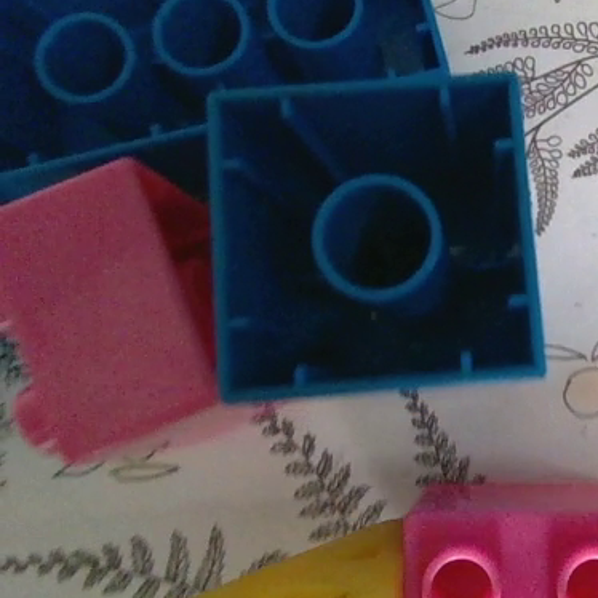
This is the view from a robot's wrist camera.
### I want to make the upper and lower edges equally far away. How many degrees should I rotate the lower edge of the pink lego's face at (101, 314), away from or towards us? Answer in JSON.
{"turn": "away", "degrees": 7}

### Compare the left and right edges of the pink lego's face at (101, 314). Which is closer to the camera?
the right edge

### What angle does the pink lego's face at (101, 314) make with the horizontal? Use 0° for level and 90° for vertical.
2 degrees

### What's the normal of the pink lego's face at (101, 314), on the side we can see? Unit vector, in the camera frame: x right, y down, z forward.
(-0.33, -0.13, -0.94)

